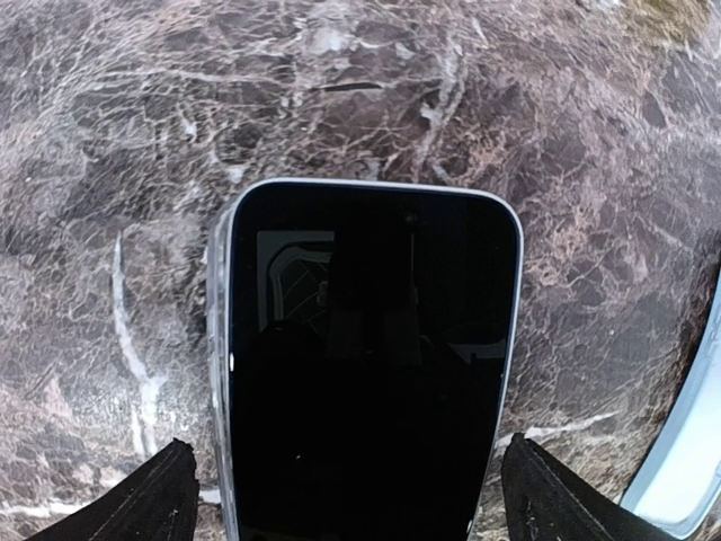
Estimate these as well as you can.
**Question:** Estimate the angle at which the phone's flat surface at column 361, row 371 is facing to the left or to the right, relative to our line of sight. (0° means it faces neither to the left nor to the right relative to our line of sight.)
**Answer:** Right by 7 degrees.

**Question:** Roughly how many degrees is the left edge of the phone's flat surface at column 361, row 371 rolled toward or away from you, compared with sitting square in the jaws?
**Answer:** Toward by 6 degrees.

